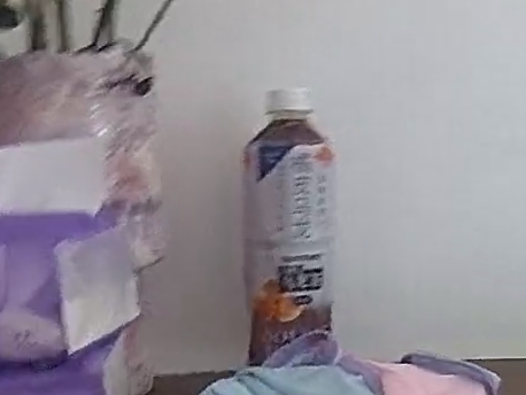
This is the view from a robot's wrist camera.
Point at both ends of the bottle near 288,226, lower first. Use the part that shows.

290,364 and 287,89

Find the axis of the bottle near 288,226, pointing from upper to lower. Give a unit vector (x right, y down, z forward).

(0.02, 1.00, 0.01)

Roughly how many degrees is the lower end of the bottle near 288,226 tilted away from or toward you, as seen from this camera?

Away from me by 3°

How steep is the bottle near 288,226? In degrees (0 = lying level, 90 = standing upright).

86°

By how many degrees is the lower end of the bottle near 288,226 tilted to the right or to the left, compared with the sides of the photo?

To the right by 1°

